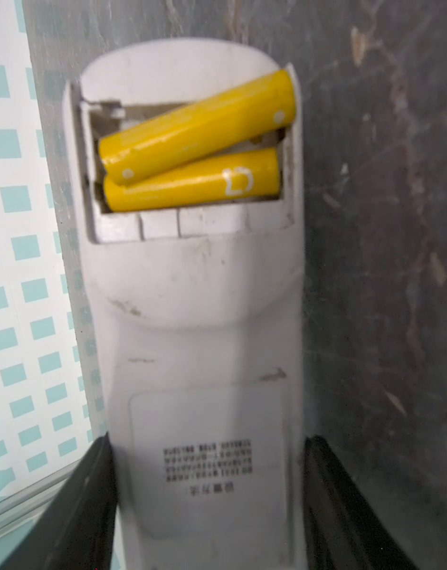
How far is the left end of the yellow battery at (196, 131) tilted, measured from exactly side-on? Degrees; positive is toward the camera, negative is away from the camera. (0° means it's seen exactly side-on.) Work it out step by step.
Ends: left (104, 168); right (294, 93)
Axis, right to left (right, down, forward): (-0.95, 0.29, 0.10)
Result: -3
